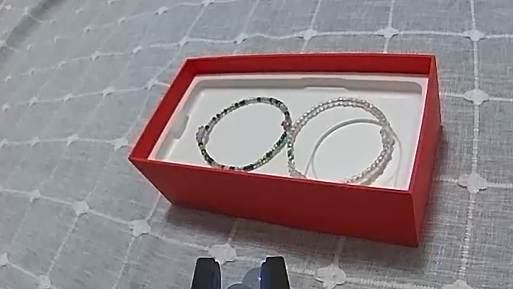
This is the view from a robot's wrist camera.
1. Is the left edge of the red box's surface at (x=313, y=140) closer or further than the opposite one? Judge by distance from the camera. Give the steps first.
Normal (right, down, forward): (-0.37, -0.56, -0.74)
Result: Further.
